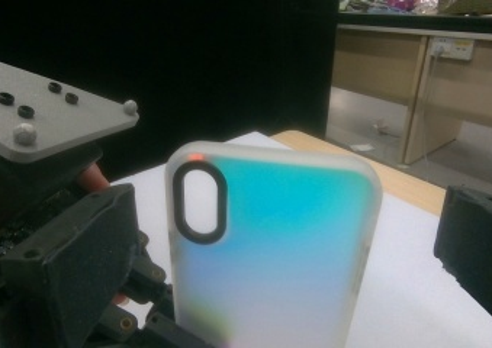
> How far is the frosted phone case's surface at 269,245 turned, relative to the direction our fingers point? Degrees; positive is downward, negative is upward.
6
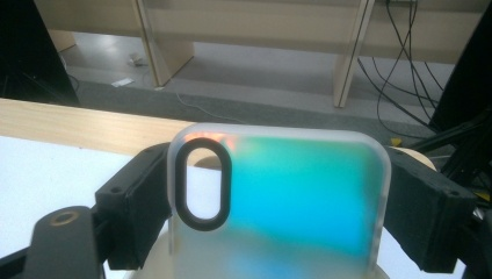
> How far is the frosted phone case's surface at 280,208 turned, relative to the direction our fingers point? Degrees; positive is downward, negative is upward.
-1
